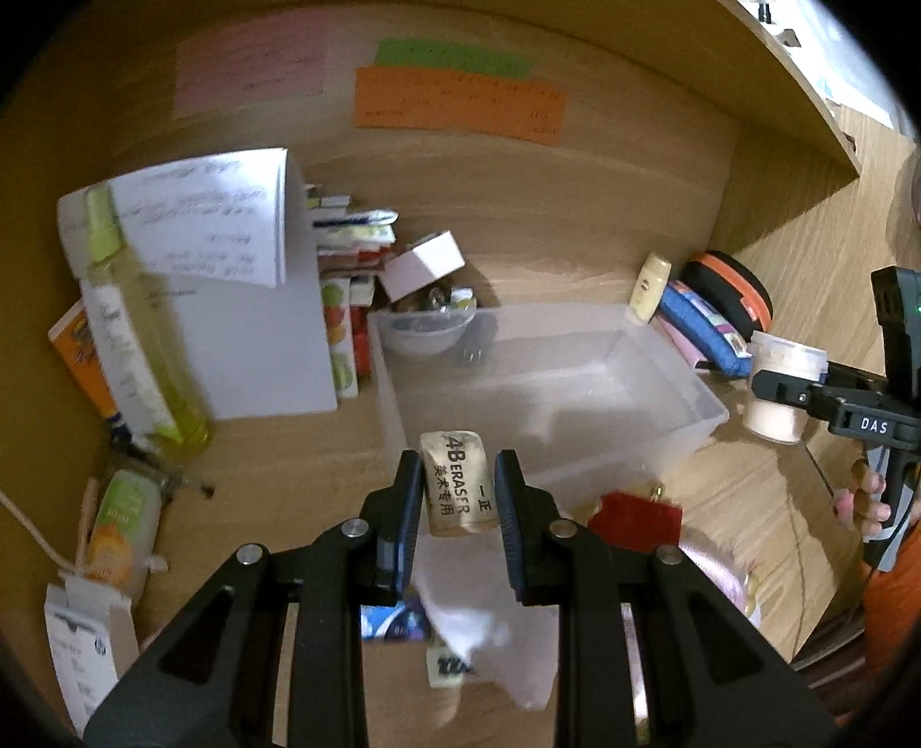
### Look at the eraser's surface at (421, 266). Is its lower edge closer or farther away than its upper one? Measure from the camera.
Farther away

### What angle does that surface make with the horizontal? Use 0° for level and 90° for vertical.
74 degrees

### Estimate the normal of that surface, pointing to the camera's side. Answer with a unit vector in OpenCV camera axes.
(0.23, 0.43, -0.87)

